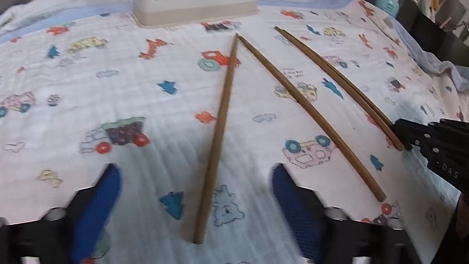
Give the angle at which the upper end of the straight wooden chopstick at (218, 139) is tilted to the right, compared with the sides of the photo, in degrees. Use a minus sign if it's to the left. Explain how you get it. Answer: Ends: upper (236, 33); lower (195, 243)
Result: 11
